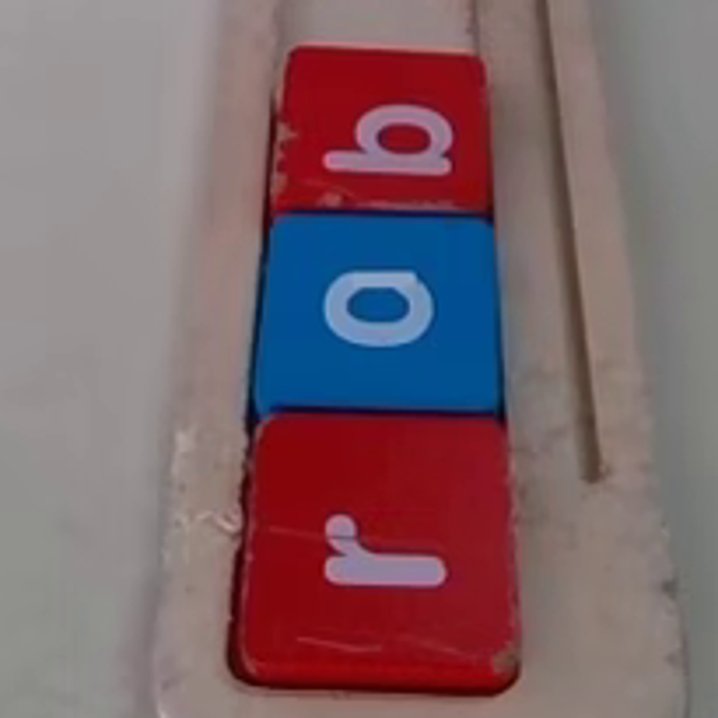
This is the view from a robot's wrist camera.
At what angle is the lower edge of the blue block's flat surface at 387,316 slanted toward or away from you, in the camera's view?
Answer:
35° toward me
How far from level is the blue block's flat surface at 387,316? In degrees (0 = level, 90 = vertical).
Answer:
1°
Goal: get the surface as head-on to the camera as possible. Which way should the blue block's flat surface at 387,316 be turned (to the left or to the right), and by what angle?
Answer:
Turn it 1° to the right
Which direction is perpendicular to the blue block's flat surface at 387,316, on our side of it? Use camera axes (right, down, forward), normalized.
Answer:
x=-0.03, y=-0.55, z=-0.84
